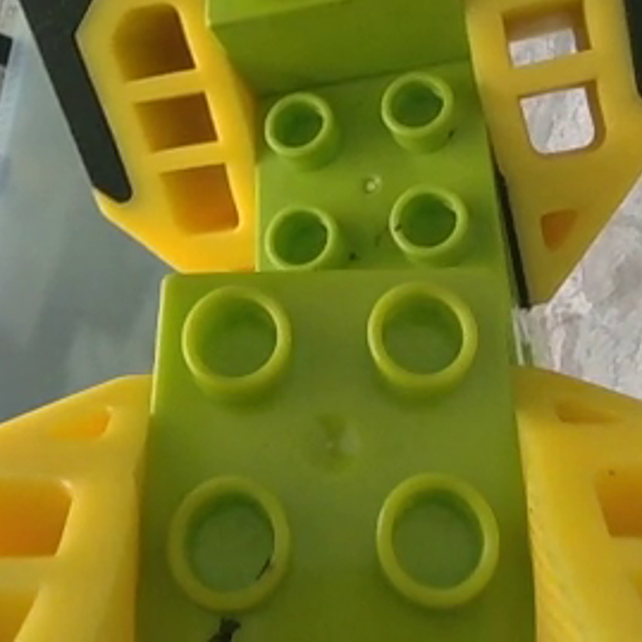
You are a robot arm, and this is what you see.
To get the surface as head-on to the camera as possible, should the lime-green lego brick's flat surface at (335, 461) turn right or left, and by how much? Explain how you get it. Normal (right, down, forward): [-0.06, -0.35, -0.93]
Result: turn it right by 3°
